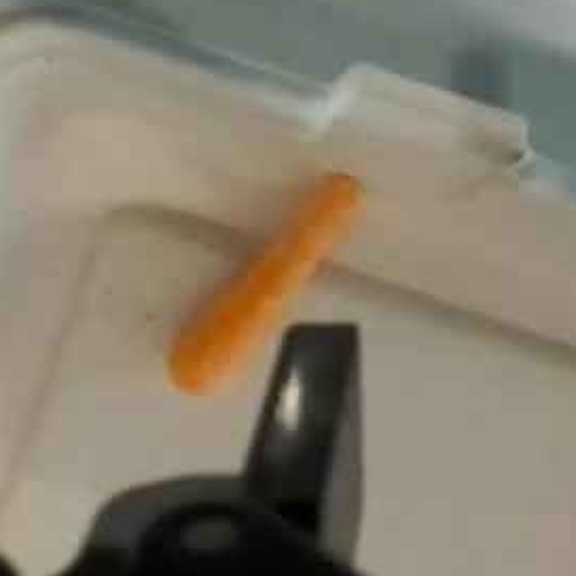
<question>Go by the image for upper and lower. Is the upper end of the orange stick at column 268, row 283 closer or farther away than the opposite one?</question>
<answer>Closer</answer>
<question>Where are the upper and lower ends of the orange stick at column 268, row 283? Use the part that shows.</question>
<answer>column 357, row 180 and column 178, row 388</answer>
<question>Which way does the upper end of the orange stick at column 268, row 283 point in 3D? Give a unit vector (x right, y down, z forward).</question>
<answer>(0.64, -0.75, -0.16)</answer>
